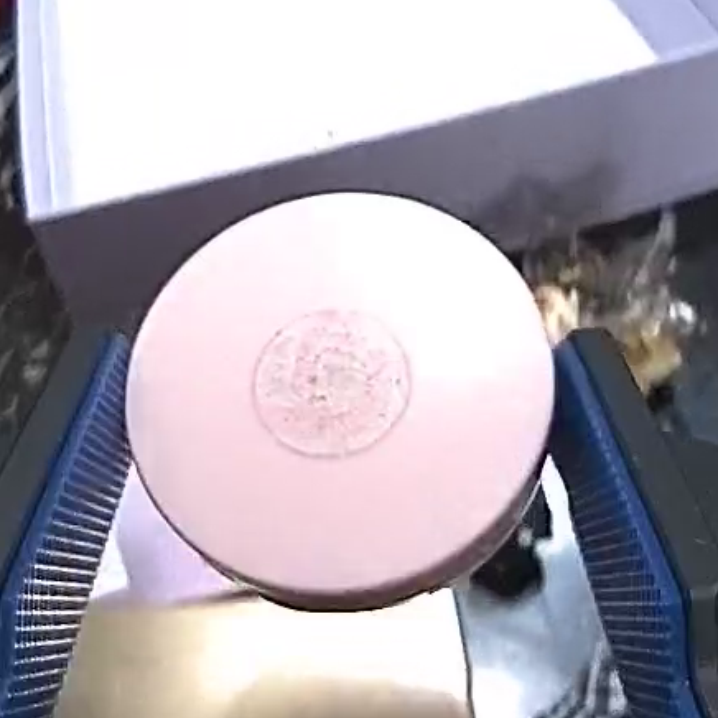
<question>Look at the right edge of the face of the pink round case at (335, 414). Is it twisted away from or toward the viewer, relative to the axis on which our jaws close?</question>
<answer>Toward</answer>
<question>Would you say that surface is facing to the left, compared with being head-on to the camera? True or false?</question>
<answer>True</answer>
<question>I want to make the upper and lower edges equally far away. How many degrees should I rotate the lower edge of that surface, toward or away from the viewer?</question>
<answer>Turn it away from the viewer by 17 deg</answer>
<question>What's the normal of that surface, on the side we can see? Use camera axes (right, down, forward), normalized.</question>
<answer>x=-0.15, y=-0.34, z=-0.93</answer>
